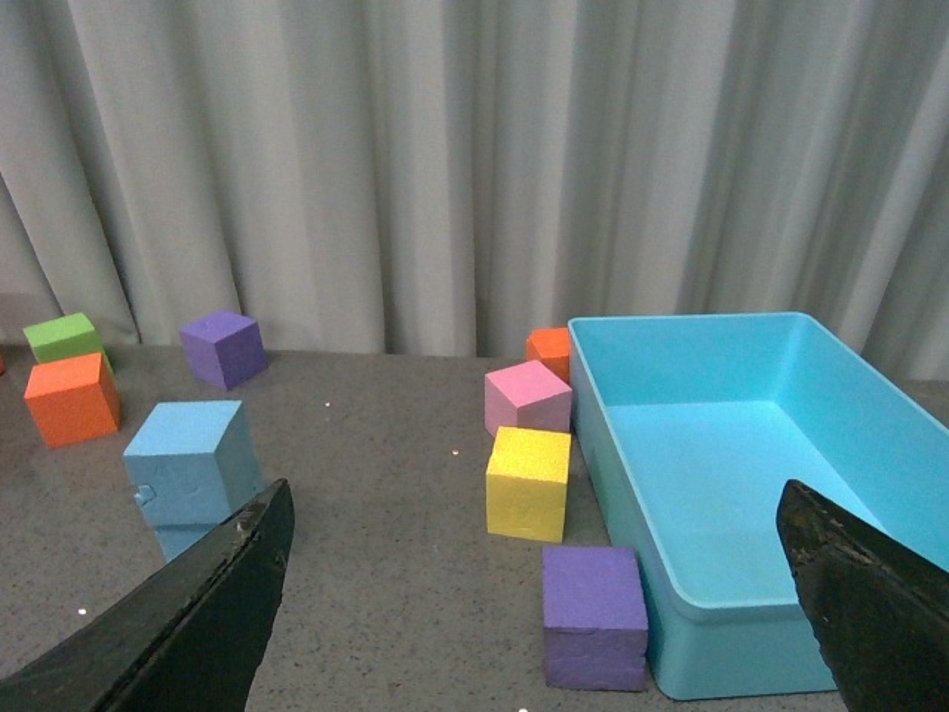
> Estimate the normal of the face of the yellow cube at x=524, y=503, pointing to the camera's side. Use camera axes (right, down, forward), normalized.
x=-0.20, y=0.49, z=-0.85
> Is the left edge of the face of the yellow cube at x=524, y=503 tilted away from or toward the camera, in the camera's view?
Away from the camera.
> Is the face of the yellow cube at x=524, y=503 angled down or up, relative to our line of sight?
Down.
